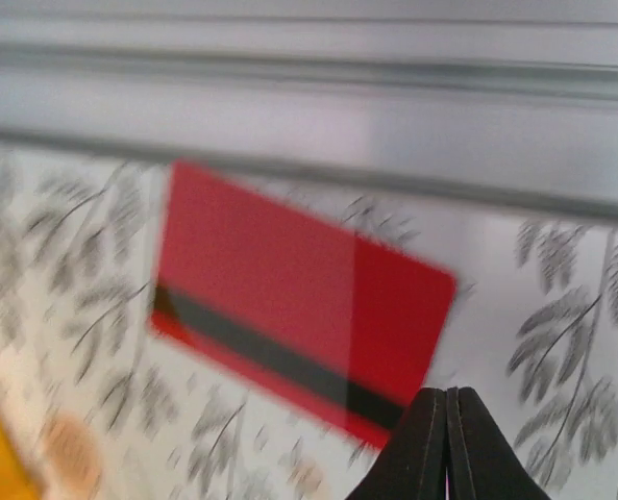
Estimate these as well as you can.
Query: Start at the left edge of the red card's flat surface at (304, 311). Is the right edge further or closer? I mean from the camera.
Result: closer
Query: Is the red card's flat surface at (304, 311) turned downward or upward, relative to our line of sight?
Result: down
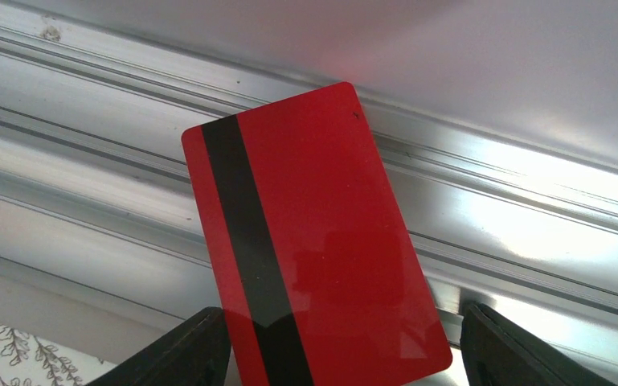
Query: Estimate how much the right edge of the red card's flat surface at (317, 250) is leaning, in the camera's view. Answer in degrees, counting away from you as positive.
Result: -4
